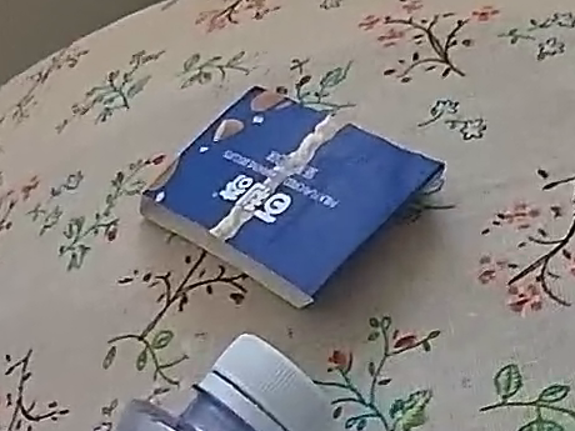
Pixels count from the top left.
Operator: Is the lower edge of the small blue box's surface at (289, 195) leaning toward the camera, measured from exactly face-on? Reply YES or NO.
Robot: YES
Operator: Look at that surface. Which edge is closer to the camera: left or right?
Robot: Right.
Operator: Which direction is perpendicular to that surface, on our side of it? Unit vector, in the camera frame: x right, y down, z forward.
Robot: x=-0.37, y=-0.63, z=-0.69
